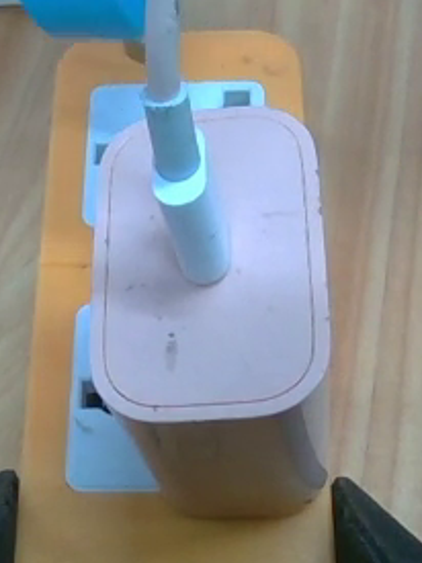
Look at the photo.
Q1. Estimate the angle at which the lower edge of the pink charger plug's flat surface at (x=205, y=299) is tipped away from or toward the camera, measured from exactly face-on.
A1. 27 degrees toward

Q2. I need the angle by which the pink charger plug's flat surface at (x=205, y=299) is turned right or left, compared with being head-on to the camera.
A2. 7 degrees left

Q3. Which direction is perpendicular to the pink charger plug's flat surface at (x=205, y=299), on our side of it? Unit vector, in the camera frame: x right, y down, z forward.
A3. [-0.11, -0.46, -0.88]

